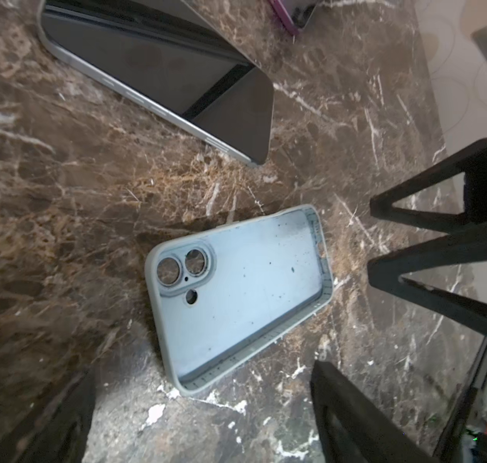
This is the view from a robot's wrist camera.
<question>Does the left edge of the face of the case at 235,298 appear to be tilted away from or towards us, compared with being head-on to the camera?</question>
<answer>Towards</answer>
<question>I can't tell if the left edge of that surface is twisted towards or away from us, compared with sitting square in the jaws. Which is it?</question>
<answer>Towards</answer>
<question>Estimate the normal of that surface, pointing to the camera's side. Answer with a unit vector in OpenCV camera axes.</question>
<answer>[0.67, -0.12, -0.73]</answer>
